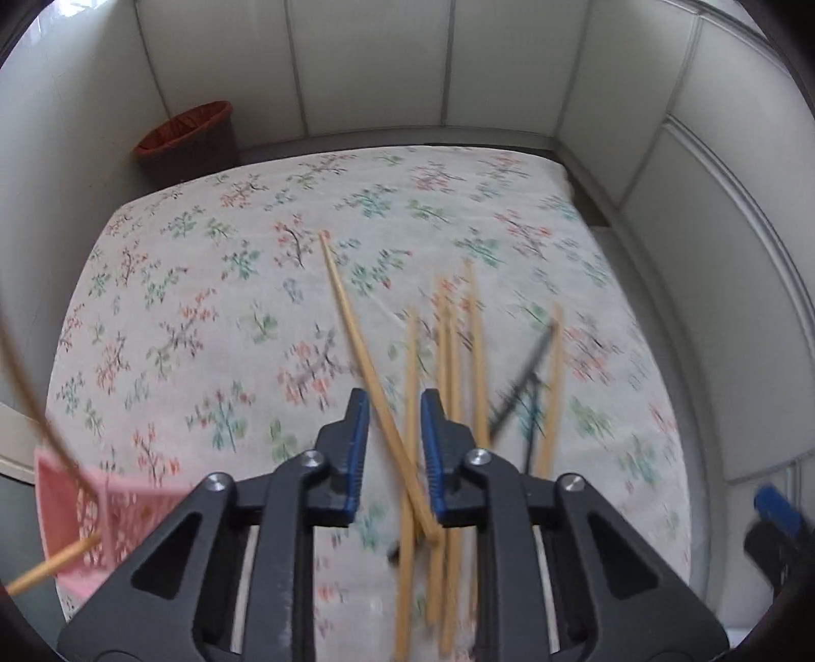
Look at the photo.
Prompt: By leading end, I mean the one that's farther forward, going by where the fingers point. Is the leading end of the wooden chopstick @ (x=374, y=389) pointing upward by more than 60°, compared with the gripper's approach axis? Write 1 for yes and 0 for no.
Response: 0

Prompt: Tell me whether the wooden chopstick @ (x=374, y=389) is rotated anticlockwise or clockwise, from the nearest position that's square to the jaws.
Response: anticlockwise

